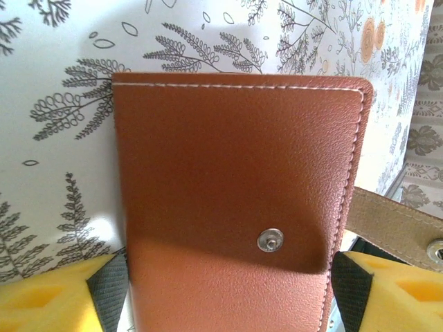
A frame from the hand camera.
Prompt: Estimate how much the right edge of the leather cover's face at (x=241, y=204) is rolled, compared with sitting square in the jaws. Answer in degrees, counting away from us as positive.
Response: 1

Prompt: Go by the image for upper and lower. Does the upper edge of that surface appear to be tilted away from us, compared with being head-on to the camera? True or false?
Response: False

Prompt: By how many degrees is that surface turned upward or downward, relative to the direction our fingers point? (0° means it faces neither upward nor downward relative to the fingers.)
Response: Upward by 8 deg

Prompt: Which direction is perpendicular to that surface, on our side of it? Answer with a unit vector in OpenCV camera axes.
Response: x=0.00, y=0.31, z=-0.95

